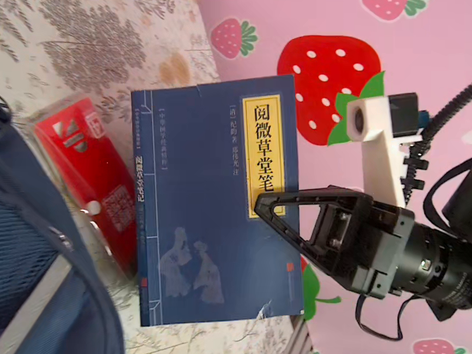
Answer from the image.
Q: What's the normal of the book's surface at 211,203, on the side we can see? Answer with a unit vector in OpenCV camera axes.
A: x=0.06, y=-0.05, z=-1.00
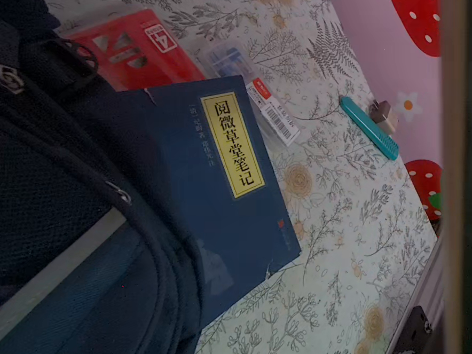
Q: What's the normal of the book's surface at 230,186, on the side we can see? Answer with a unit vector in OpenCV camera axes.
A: x=0.57, y=-0.14, z=-0.81
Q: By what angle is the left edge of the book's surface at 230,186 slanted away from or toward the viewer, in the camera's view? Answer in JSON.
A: {"direction": "toward", "degrees": 34}
